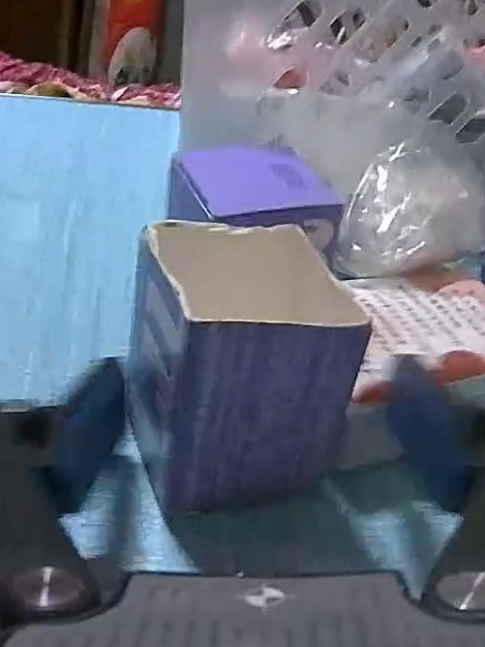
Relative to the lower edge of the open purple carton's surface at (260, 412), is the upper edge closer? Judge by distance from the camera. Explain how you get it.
Normal (right, down, forward): [0.24, 0.64, -0.73]
Result: Yes

